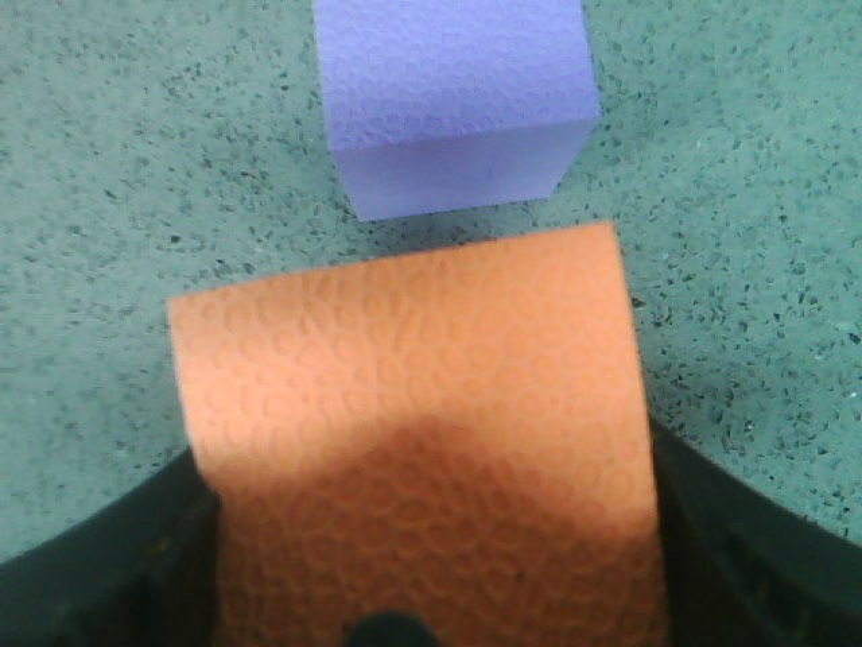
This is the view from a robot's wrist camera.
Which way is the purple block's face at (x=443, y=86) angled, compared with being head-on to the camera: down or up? Up.
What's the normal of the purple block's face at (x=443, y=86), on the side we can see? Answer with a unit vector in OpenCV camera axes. [-0.02, -0.11, -0.99]
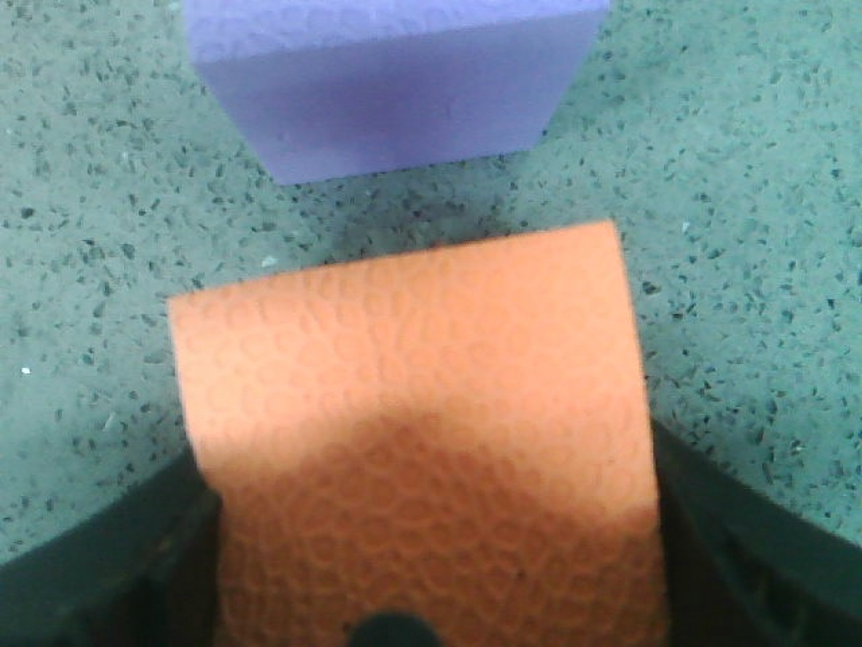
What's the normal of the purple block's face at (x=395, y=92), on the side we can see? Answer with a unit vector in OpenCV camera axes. [0.15, 0.99, -0.06]
